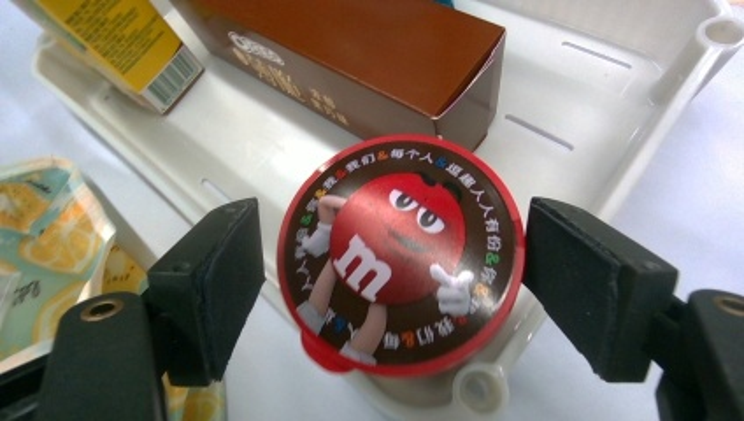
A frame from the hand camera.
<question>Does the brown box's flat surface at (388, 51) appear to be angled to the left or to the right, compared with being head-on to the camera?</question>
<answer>Left.</answer>
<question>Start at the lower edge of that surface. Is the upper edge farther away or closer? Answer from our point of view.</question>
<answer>Farther away.</answer>
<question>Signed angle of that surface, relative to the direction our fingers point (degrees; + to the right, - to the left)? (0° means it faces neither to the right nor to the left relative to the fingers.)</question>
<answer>-17</answer>
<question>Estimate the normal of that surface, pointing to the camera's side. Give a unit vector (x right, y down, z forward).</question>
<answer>x=-0.21, y=-0.37, z=-0.90</answer>
